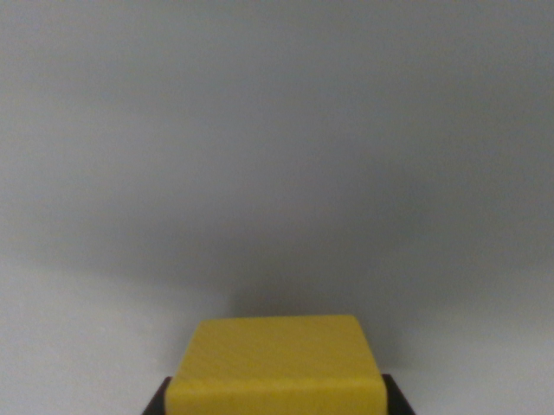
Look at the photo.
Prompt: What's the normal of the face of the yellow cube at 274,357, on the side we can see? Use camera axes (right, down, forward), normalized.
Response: [-0.02, -0.98, -0.18]

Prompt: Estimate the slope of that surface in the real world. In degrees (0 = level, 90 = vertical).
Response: 85°

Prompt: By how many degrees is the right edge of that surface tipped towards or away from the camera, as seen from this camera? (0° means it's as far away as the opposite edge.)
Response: towards by 3°

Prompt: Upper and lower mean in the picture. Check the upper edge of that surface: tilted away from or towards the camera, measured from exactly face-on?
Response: away

